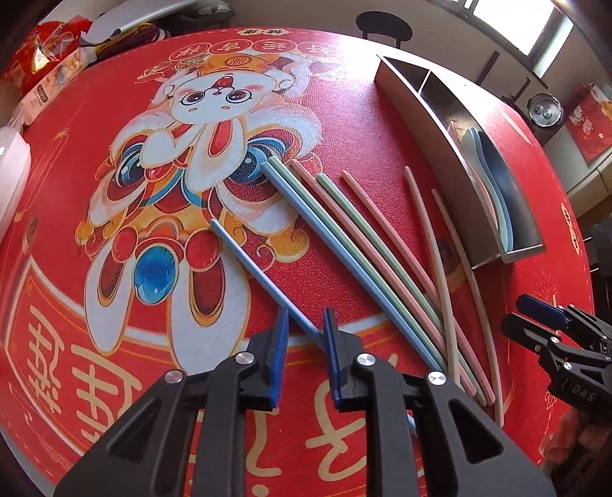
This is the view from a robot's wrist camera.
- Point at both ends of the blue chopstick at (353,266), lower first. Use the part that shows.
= (438,372) and (262,163)
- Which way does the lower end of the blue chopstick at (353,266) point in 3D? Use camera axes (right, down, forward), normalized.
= (0.62, 0.75, -0.21)
